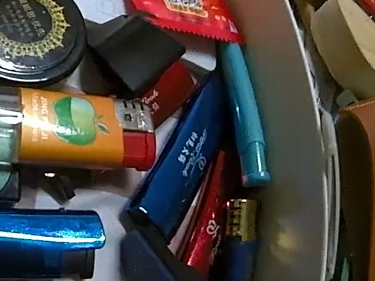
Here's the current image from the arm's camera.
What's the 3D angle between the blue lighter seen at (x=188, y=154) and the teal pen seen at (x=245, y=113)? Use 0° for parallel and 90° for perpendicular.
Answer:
31°.
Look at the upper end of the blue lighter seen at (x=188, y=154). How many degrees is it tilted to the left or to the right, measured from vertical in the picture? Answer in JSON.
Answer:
{"direction": "right", "degrees": 26}
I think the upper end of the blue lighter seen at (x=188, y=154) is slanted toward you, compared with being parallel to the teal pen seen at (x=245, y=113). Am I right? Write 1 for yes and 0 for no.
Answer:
0
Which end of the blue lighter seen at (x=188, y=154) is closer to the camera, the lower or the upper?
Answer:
Lower.
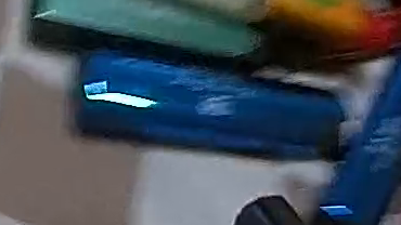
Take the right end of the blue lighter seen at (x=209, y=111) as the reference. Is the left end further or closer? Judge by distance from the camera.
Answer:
Closer.
